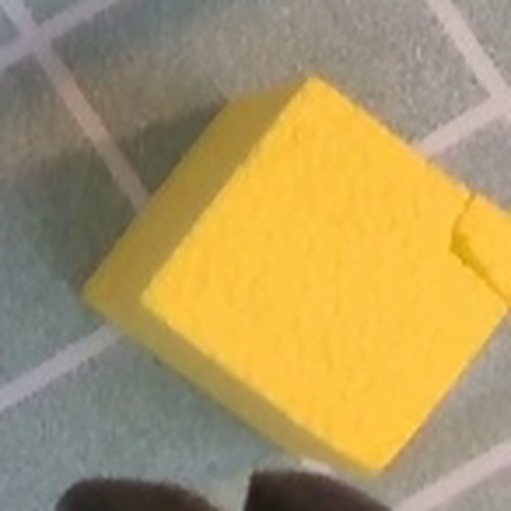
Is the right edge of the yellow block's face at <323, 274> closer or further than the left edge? further
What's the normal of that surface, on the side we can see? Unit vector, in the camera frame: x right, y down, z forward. (0.28, -0.05, -0.96)
